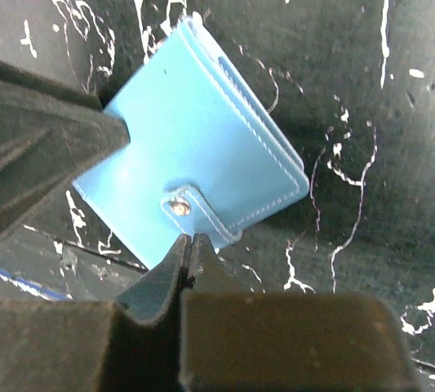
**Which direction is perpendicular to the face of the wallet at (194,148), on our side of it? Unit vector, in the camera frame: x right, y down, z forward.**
x=-0.43, y=0.44, z=-0.79

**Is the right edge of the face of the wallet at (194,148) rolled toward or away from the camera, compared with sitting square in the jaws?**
Toward.

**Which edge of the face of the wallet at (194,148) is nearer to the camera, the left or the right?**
Right.

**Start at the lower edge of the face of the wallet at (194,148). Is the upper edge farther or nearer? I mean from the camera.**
Nearer.

